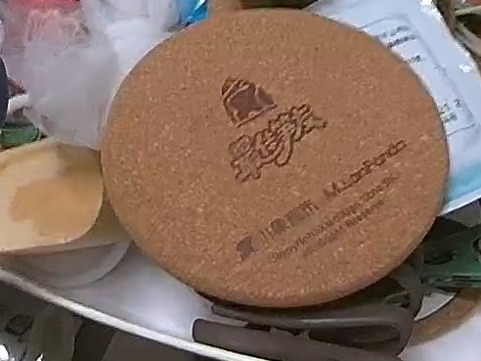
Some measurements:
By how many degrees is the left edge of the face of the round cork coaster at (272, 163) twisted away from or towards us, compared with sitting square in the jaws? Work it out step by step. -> Normal (right, down, forward): (-0.02, -0.41, -0.91)
Line between the fingertips: (1.00, 0.01, -0.04)
Result: 1° towards
